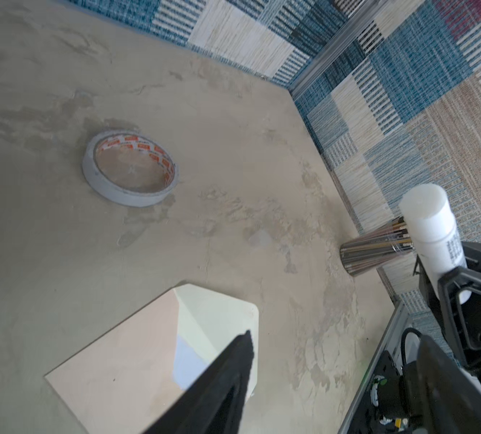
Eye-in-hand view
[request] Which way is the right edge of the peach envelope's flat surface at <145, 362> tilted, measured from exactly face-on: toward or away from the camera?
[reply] Away from the camera
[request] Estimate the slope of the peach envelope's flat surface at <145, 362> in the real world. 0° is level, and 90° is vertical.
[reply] 1°
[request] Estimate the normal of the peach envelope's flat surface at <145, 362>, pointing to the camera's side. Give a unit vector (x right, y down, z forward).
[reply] x=0.51, y=-0.43, z=-0.74
